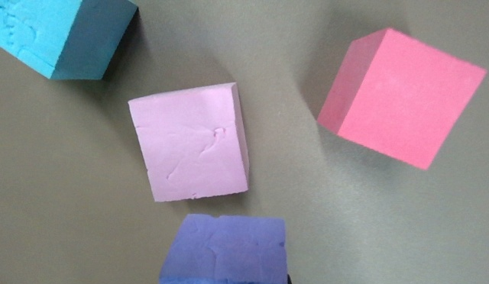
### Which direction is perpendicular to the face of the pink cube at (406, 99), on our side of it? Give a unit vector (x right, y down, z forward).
[-0.05, 0.20, -0.98]

